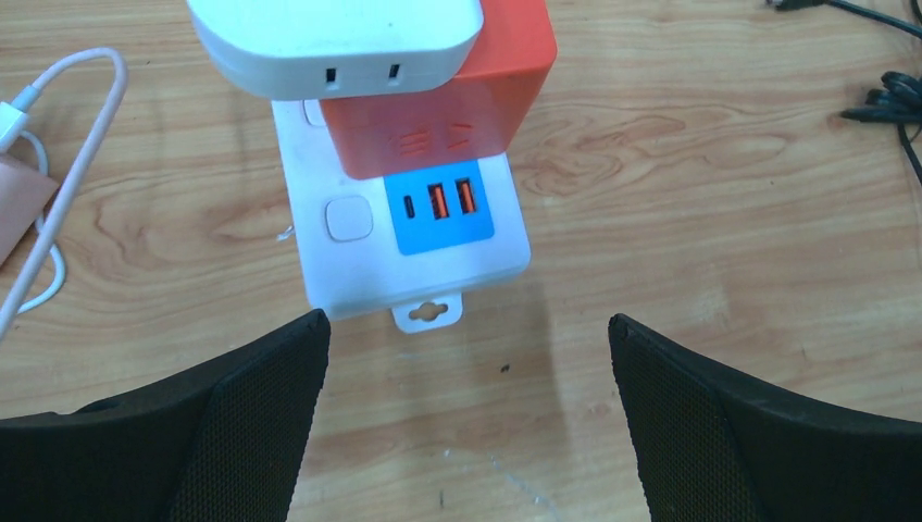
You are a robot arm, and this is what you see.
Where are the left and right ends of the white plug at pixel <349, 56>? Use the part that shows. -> <199, 60> and <483, 54>
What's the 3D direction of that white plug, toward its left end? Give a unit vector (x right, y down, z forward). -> x=-0.94, y=0.15, z=-0.30
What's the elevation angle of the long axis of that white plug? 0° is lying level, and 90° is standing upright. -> 10 degrees
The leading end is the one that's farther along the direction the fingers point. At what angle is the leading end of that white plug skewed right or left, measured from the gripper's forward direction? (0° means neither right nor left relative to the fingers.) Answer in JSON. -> {"direction": "right", "degrees": 70}
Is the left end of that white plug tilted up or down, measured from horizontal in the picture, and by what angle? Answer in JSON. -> {"direction": "down", "degrees": 1}
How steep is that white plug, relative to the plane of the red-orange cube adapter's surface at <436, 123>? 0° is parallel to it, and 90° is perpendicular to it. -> 2 degrees
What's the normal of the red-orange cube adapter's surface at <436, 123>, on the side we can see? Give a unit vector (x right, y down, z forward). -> x=0.22, y=0.97, z=-0.12
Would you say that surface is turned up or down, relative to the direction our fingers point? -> down
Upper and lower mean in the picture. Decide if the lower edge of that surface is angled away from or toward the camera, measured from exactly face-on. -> away
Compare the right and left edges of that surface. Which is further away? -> the right edge
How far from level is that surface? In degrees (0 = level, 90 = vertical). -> 89 degrees
